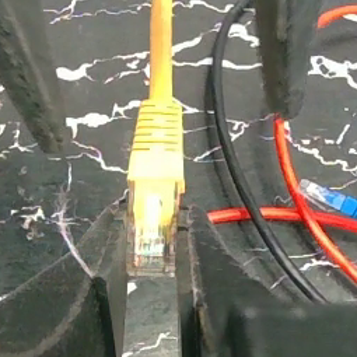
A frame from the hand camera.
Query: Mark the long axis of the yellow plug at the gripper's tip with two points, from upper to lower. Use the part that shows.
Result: (161,99) and (148,276)
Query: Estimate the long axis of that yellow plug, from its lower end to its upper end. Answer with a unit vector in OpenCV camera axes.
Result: [0.05, -0.92, 0.39]
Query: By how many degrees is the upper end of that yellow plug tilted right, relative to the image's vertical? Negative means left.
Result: 4
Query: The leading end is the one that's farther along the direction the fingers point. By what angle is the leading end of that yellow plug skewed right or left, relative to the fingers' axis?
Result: 4 degrees right
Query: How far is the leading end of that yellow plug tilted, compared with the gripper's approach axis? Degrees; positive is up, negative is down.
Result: 14
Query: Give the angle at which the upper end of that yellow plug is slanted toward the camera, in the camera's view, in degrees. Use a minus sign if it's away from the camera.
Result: -23
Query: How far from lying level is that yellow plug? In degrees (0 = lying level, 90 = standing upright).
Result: 2 degrees
